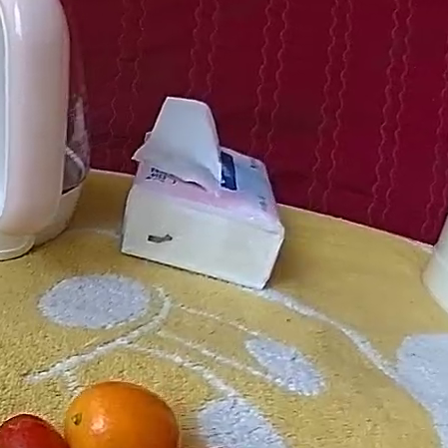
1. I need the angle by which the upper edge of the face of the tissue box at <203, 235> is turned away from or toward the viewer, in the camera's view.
19 degrees toward
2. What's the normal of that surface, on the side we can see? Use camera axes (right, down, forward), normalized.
[0.02, 0.30, -0.95]
